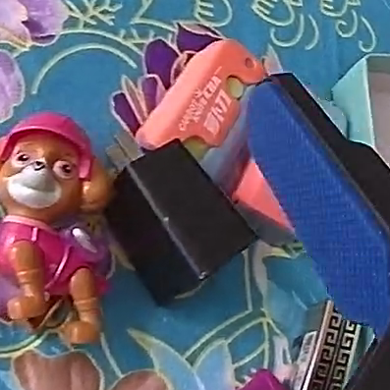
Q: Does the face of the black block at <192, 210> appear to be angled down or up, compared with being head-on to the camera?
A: Up
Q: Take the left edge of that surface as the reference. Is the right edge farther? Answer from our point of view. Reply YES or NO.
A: YES
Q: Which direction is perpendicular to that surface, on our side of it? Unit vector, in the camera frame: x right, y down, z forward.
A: [0.36, -0.40, -0.84]
